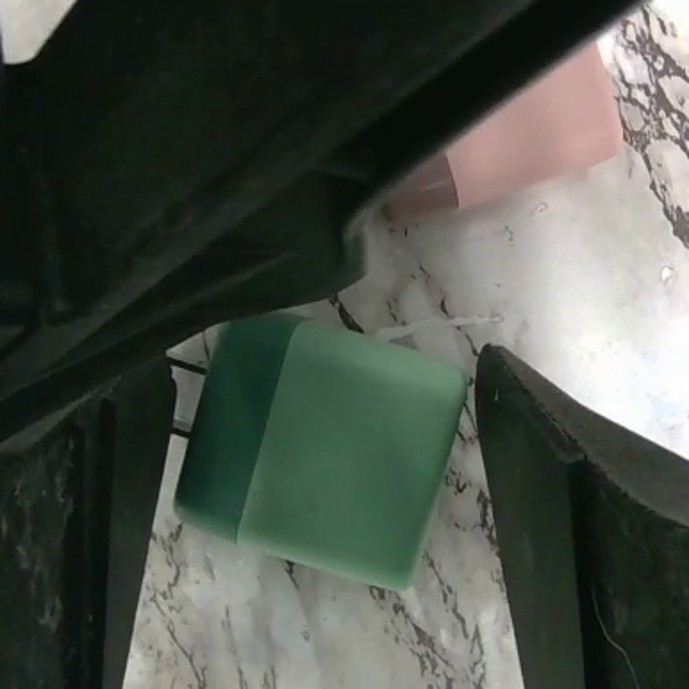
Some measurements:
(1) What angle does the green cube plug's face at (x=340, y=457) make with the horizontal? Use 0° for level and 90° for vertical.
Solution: 7°.
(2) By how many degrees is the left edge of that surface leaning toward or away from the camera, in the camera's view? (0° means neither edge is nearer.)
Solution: Toward the camera by 4°.
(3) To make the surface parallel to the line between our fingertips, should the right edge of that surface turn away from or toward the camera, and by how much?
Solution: Turn it toward the camera by 5°.
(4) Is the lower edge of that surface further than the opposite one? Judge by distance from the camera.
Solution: Yes.
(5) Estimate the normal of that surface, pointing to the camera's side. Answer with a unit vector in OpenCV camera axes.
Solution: [0.07, 0.08, -0.99]
